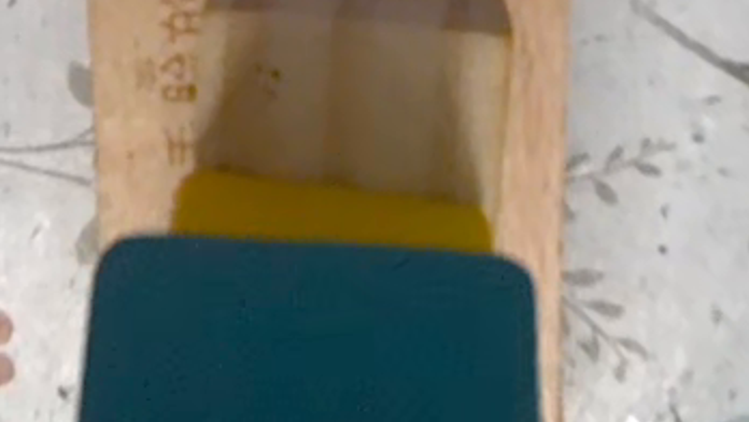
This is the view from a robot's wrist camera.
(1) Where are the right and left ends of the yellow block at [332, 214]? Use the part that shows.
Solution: [492, 231] and [173, 197]
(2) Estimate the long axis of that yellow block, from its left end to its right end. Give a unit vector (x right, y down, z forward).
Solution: [0.99, 0.09, 0.12]
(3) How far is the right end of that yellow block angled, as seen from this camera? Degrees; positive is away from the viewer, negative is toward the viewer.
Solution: 5
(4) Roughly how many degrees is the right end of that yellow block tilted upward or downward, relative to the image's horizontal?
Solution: 6 degrees down
